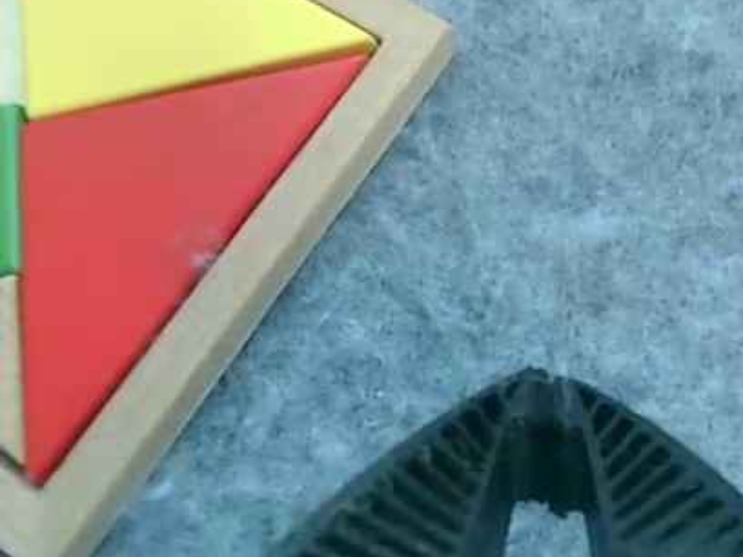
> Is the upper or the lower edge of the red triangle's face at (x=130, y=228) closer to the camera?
the lower edge
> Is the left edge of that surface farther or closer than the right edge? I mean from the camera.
farther
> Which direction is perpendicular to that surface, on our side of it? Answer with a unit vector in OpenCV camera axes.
x=-0.27, y=-0.24, z=-0.93
